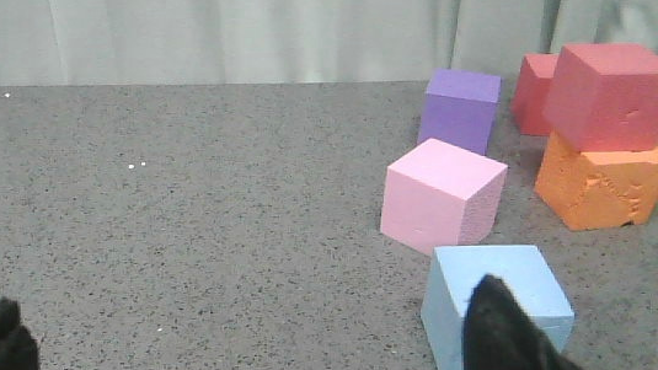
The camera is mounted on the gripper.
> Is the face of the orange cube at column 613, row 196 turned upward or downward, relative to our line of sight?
down
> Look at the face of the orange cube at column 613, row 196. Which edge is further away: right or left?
right
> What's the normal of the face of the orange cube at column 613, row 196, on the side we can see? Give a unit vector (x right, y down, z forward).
x=0.21, y=0.55, z=-0.81
